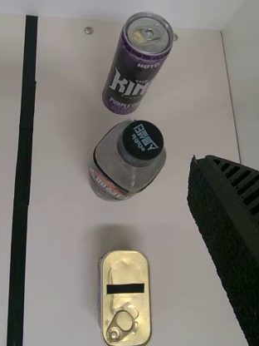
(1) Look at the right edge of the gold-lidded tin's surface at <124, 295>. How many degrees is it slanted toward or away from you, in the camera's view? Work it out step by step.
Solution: Normal (right, down, forward): (0.19, -0.22, -0.96)
Result: 10 degrees away.
